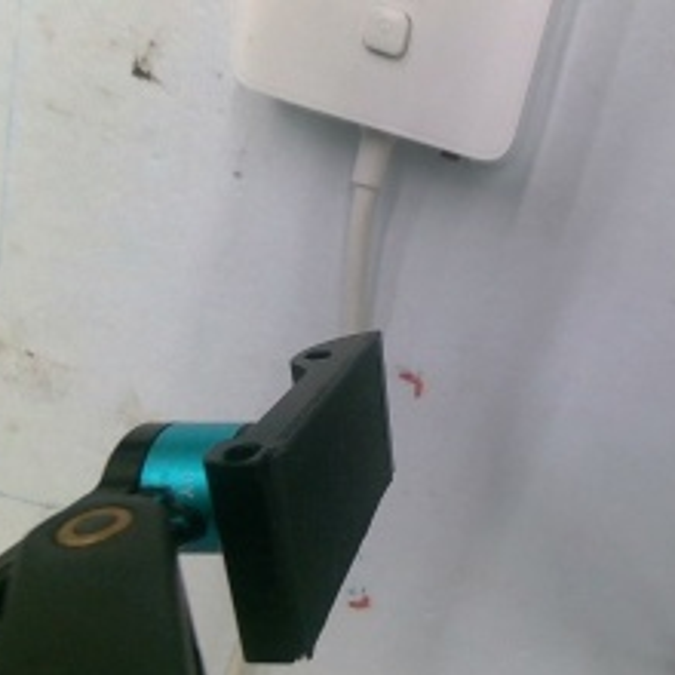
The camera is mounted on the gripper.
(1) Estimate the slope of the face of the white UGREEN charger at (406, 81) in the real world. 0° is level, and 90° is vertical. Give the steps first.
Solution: Normal (right, down, forward): [-0.28, 0.19, -0.94]
Up: [-0.29, 0.20, -0.94]
Result: 1°.
